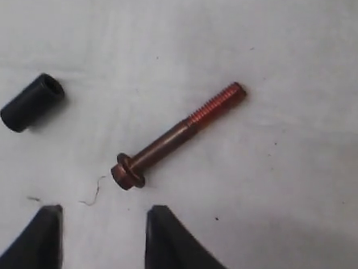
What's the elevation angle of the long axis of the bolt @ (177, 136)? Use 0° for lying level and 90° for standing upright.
2 deg.
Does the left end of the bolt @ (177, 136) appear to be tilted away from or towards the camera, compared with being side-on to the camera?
Away.
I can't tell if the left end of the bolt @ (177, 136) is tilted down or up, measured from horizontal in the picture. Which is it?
Down.
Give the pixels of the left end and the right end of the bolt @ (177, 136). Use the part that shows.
(117, 183) and (242, 87)
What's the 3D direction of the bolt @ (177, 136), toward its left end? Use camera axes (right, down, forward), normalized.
[-0.77, 0.60, 0.21]
